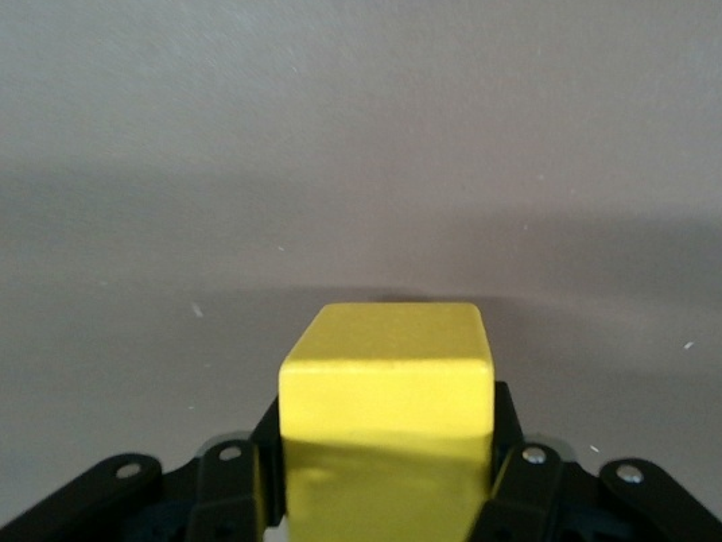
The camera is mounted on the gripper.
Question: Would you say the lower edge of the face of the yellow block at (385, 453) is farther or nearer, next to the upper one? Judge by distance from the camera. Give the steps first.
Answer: Normal (right, down, forward): x=-0.12, y=0.18, z=-0.98
Result: Farther.

